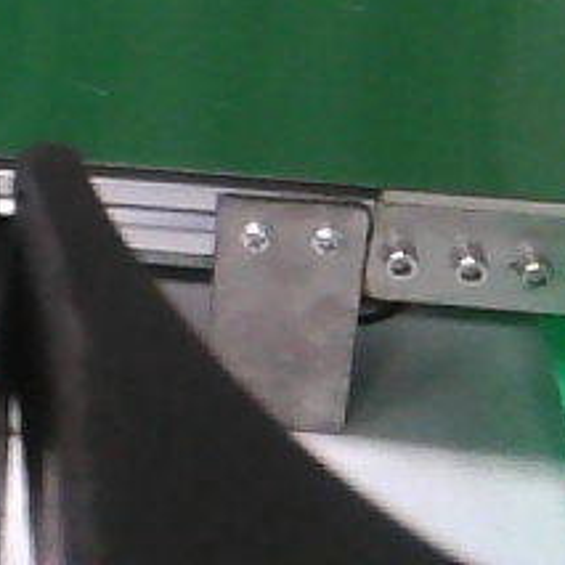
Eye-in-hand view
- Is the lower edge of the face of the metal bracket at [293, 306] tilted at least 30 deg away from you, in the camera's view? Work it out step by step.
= Normal (right, down, forward): (0.04, 0.66, -0.75)
Result: Yes.
